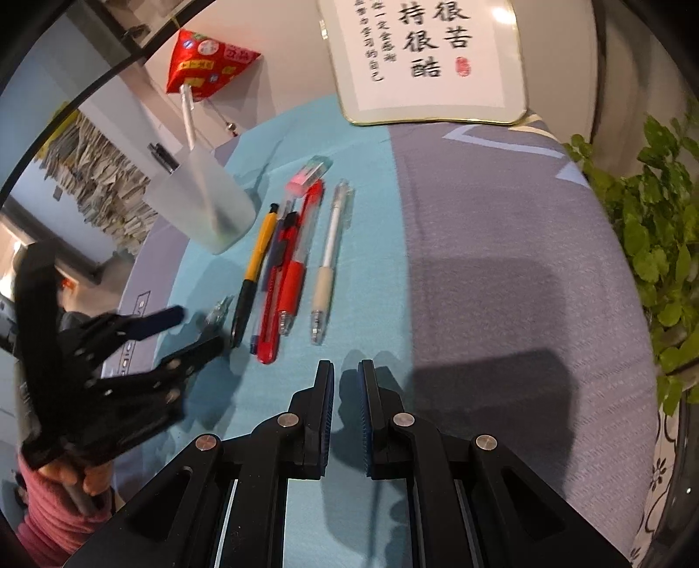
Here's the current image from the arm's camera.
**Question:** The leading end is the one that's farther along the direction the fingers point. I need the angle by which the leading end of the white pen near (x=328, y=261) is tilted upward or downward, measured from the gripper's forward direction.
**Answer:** 51° upward

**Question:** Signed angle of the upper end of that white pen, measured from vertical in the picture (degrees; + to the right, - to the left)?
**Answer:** 10

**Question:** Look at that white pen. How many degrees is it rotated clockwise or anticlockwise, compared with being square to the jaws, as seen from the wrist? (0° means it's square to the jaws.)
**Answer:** 8° clockwise

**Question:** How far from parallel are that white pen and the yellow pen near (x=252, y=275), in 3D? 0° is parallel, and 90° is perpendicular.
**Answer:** 2°

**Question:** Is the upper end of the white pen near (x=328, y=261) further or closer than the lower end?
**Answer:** Further

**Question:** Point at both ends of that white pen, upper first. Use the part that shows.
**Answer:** (x=343, y=180) and (x=315, y=344)

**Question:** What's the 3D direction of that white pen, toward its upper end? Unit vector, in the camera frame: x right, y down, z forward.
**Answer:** (0.11, -0.88, 0.46)

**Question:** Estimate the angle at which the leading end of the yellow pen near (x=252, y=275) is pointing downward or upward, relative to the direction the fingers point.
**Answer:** 53° upward

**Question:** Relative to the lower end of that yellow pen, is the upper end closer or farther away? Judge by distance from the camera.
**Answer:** Farther away

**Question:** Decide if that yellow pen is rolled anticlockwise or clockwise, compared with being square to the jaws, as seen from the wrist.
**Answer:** Clockwise

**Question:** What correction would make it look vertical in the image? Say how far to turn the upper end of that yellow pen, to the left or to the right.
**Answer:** Turn it 16° to the left

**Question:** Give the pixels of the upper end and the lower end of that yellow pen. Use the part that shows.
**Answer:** (x=275, y=203) and (x=234, y=348)

